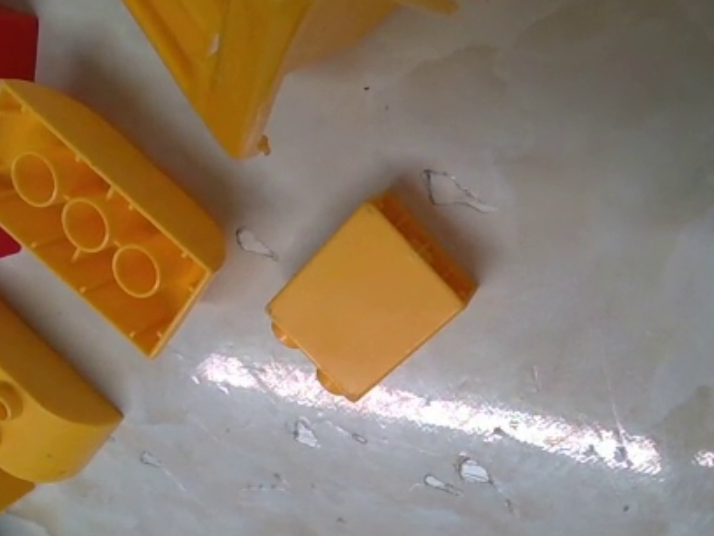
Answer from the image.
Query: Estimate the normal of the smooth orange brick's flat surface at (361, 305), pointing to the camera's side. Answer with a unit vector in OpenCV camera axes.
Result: x=-0.33, y=0.23, z=-0.91
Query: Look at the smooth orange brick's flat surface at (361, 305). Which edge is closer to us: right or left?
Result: right
